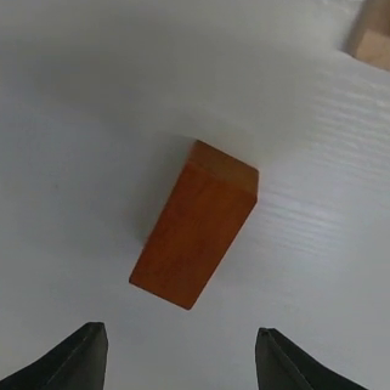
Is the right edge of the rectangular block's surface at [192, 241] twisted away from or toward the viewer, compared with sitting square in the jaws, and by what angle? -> toward by 9°
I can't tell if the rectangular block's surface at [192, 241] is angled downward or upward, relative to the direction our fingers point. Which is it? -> up
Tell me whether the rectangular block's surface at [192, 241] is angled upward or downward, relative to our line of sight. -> down
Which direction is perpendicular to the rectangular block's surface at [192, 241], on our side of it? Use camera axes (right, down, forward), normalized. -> [-0.13, 0.39, -0.91]
